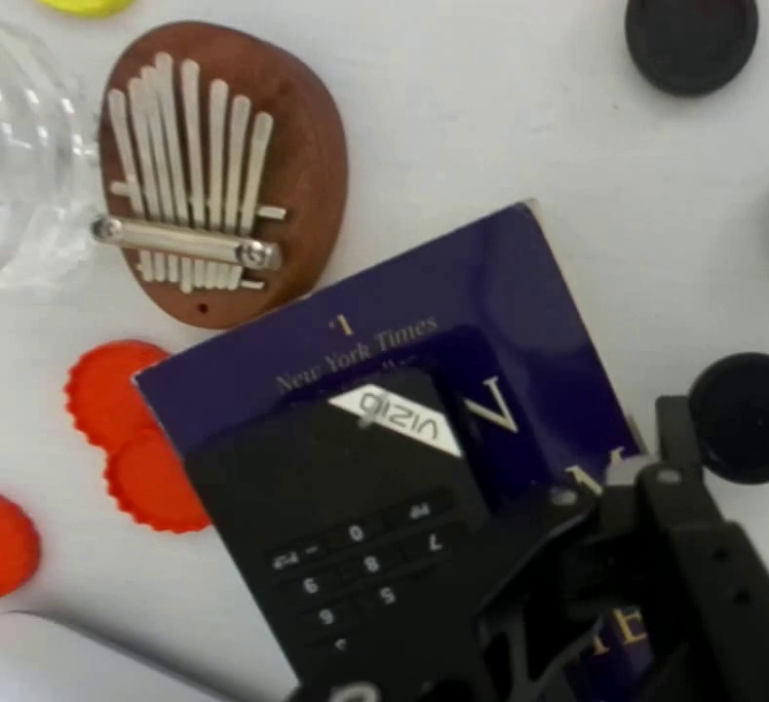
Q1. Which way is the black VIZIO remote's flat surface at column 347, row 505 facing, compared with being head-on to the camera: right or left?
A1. left

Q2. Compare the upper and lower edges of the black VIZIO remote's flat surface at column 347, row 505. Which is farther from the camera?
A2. the lower edge

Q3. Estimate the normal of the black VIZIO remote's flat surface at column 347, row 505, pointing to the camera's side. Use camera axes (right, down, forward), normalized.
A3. x=-0.32, y=0.21, z=-0.93

